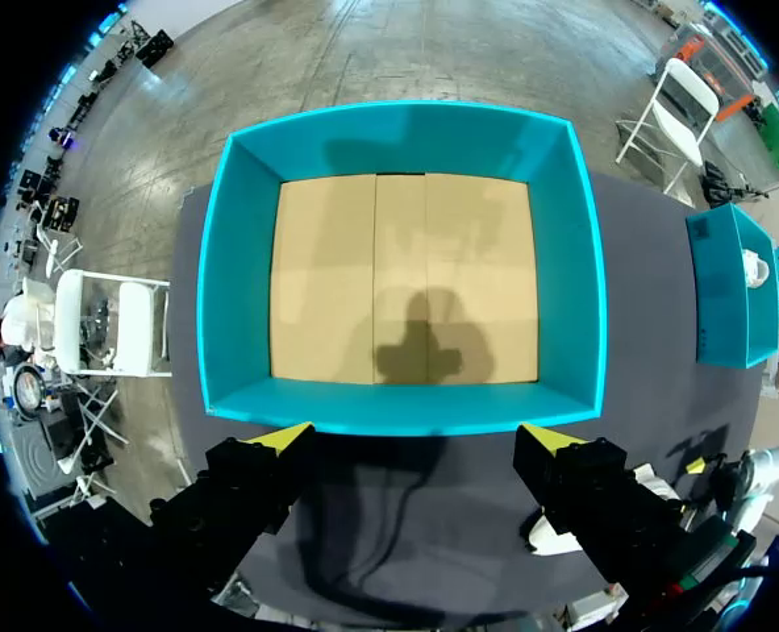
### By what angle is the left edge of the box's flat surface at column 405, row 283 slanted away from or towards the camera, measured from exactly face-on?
Away by 2°.

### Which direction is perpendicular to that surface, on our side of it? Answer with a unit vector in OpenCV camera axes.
(-0.10, -0.02, -1.00)

